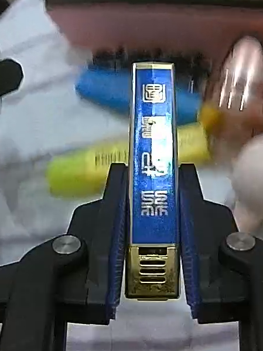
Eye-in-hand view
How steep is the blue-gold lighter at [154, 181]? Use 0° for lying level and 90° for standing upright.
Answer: 7°
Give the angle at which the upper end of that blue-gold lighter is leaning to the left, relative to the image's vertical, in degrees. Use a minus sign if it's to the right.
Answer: -1
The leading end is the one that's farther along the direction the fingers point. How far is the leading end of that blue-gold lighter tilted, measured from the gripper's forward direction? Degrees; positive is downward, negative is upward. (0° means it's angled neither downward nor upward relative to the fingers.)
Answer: -45
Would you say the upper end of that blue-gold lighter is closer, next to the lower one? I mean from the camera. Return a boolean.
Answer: False
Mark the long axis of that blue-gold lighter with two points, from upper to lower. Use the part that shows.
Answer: [155, 63] and [153, 299]
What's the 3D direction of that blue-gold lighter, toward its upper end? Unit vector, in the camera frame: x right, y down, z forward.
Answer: (0.04, -0.96, 0.27)
